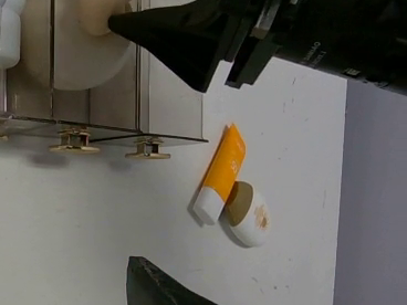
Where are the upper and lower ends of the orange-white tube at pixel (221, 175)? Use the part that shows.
(240, 126) and (203, 222)
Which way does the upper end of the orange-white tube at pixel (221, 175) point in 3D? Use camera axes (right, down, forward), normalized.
(0.29, -0.76, 0.59)
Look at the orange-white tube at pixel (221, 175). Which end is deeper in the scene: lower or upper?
upper
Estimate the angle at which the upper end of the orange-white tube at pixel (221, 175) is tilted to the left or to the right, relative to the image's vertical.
right by 21°
